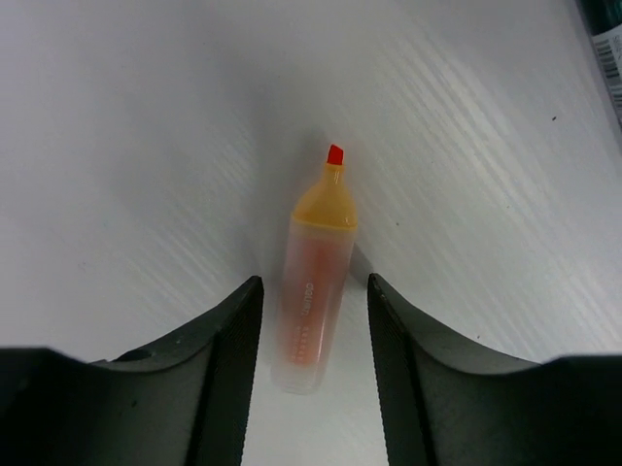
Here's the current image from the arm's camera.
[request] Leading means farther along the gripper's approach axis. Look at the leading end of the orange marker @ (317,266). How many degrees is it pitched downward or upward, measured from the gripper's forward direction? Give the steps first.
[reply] Ends: upper (337,145); lower (295,392)
Axis, lower to upper (right, down, forward): (0.15, -0.92, -0.37)
Fingers: (0.01, -0.77, 0.64)
Result: upward by 61 degrees
